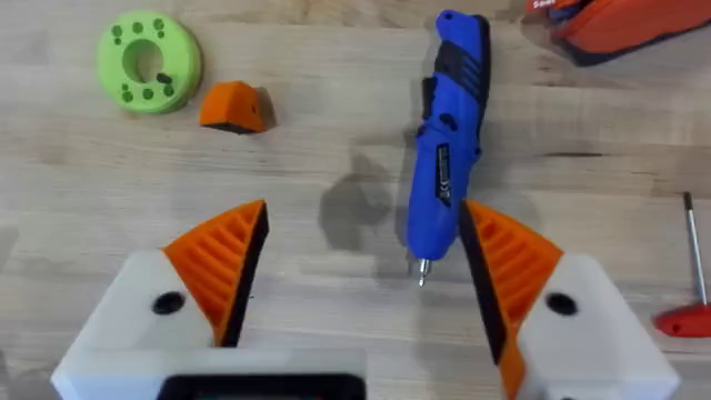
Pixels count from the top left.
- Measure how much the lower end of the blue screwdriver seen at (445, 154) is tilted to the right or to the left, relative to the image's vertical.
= left by 11°
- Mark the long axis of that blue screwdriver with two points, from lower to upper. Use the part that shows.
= (420, 285) and (472, 12)
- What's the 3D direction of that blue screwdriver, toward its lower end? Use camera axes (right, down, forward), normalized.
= [-0.18, 0.98, 0.06]
